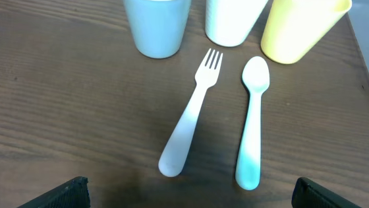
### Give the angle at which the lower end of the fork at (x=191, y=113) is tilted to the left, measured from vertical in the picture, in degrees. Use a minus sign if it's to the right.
21

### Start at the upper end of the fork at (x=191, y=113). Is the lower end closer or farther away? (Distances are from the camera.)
Closer.

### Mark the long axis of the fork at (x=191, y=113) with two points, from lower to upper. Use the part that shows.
(x=166, y=176) and (x=215, y=50)

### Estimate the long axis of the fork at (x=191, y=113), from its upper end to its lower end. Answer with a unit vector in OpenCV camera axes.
x=-0.32, y=0.76, z=-0.56

